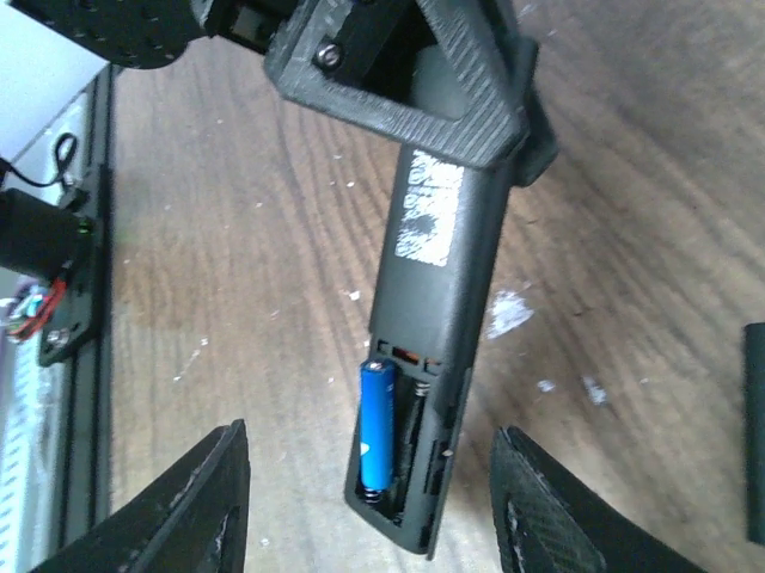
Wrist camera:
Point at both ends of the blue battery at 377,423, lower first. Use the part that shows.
377,491 and 377,361

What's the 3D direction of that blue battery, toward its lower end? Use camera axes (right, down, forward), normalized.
x=-0.01, y=0.97, z=0.25

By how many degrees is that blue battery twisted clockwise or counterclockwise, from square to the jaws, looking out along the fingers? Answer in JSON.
{"direction": "CW", "degrees": 1}

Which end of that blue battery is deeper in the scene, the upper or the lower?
lower

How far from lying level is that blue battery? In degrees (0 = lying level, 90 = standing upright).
32 deg

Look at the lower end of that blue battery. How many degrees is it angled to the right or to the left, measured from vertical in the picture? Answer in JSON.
{"direction": "none", "degrees": 0}

